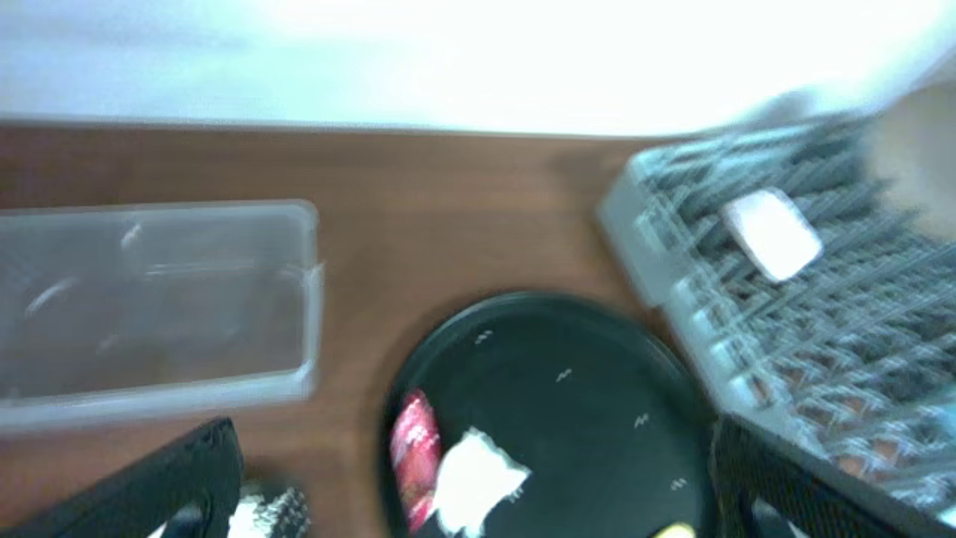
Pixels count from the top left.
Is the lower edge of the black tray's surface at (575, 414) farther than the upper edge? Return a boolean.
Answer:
false
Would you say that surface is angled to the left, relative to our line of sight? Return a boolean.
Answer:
false
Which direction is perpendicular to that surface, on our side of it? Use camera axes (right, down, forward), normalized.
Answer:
(0.15, -0.49, -0.86)
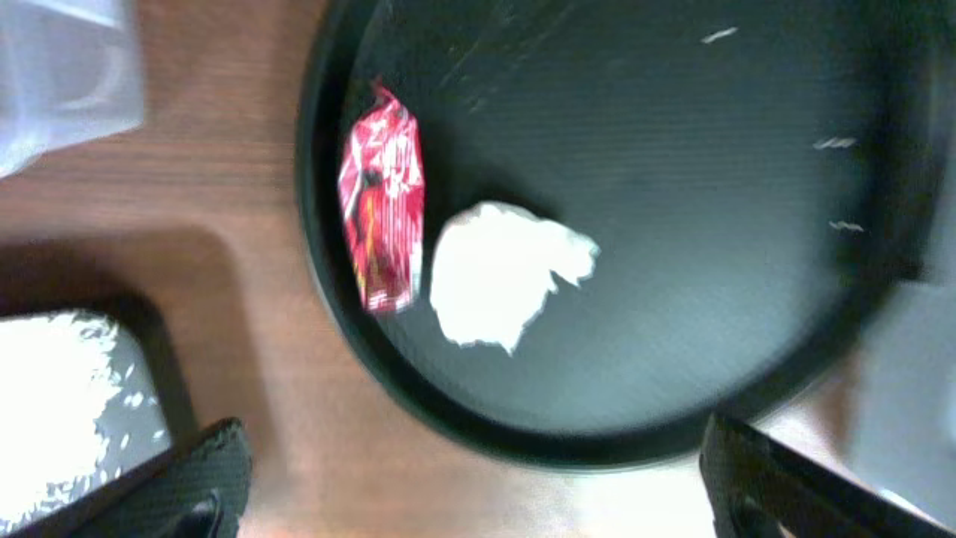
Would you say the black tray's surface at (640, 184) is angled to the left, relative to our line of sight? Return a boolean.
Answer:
false
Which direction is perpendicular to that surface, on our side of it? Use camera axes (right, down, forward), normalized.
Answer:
(0.13, 0.33, -0.94)
